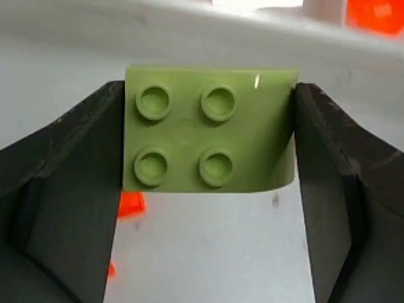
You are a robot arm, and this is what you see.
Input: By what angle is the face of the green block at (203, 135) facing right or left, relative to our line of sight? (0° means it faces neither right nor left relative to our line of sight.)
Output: 4 degrees right
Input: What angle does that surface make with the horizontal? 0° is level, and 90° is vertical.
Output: 12 degrees
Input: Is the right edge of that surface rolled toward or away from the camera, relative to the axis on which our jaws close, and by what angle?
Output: 9 degrees away
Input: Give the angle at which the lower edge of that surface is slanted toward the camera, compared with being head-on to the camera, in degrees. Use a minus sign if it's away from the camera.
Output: -9
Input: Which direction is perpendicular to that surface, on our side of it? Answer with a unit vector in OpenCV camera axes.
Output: x=0.07, y=0.19, z=-0.98
